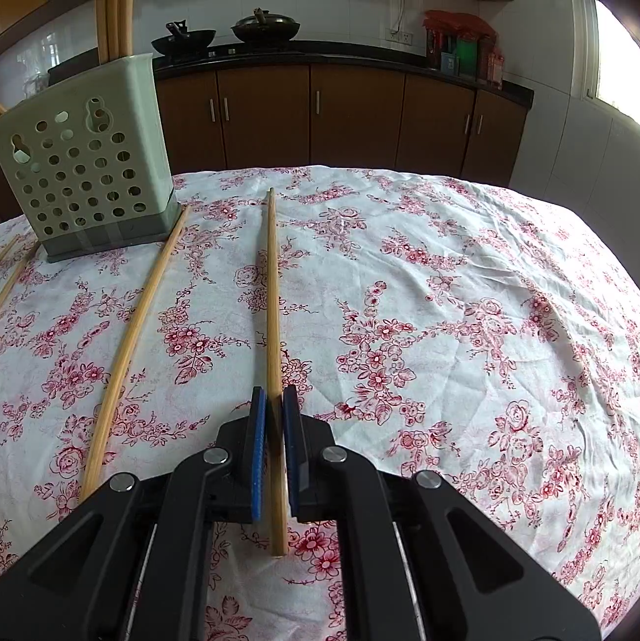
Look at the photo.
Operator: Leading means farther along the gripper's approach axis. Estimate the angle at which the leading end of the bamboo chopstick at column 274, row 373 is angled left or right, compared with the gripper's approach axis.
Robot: Left by 1 degree.
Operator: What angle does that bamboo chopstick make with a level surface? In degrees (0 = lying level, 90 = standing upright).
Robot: 0 degrees.
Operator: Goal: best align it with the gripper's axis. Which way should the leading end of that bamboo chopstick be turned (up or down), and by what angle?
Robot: Turn it down by 35 degrees.
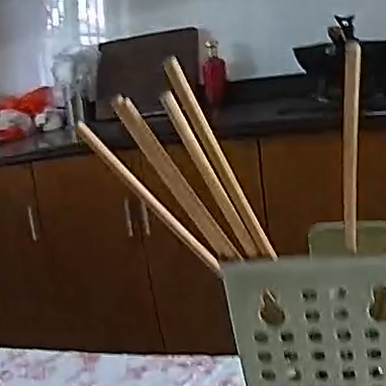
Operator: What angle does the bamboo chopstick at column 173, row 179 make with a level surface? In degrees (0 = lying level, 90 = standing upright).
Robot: 60 degrees.
